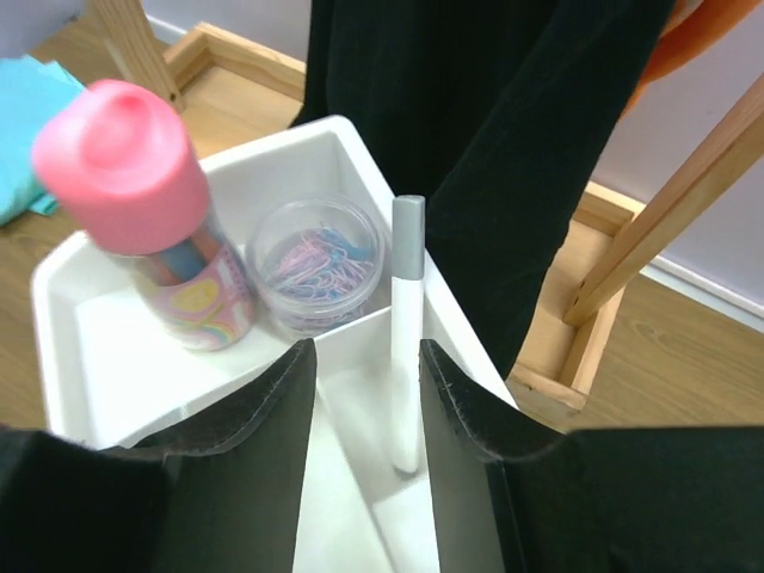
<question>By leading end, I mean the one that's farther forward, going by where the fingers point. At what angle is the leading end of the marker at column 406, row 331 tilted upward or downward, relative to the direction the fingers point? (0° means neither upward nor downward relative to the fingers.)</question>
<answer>61 degrees up</answer>
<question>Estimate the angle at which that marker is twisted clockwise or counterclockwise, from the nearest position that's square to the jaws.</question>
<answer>1 degree CW</answer>
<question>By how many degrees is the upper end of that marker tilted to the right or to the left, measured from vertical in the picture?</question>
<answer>1 degree right</answer>
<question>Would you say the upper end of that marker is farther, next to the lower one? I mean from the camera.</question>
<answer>no</answer>
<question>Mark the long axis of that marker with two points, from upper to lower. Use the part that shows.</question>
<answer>column 409, row 196 and column 403, row 472</answer>
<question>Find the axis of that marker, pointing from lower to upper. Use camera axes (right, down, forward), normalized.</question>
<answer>x=0.00, y=-0.94, z=-0.35</answer>
